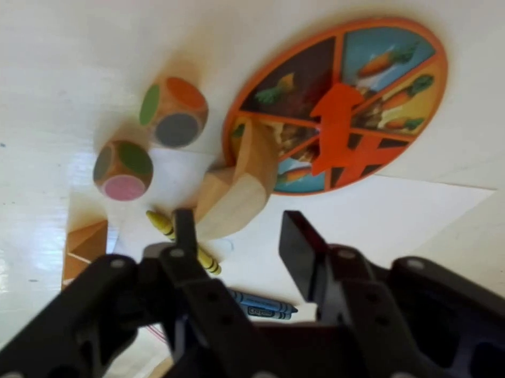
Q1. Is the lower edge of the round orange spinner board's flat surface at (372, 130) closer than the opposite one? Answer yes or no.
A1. No.

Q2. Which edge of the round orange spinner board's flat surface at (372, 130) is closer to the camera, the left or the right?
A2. Left.

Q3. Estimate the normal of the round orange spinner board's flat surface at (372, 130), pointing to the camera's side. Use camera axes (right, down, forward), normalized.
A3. (0.29, 0.72, -0.63)

